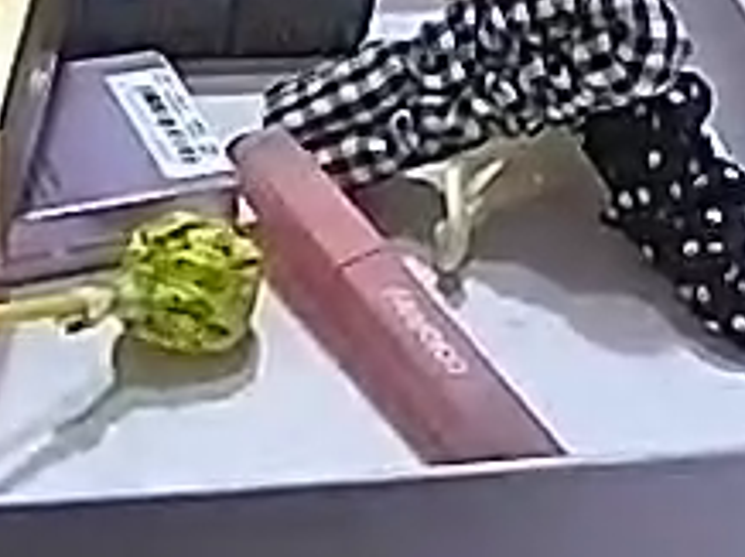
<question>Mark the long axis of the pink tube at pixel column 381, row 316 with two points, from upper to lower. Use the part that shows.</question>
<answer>column 236, row 146 and column 524, row 488</answer>
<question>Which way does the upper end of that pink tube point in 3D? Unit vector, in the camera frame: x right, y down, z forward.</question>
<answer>[-0.54, -0.63, 0.55]</answer>
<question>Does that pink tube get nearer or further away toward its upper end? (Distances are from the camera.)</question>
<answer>Further away</answer>
